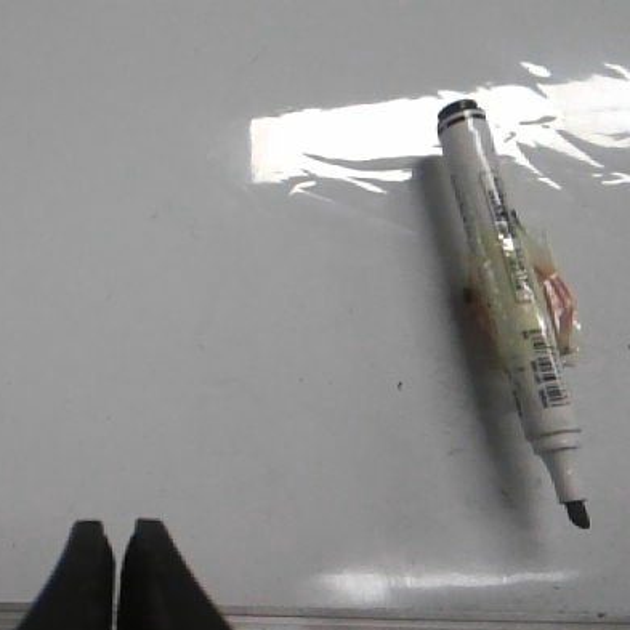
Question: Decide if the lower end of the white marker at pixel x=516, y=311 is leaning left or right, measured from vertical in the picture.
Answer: Right.

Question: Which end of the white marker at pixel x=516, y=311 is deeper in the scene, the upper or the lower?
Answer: Upper.

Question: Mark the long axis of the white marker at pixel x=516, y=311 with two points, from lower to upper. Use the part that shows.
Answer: x=582, y=528 and x=454, y=102

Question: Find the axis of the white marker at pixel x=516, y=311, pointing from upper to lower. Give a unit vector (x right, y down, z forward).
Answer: [0.20, 0.93, -0.30]

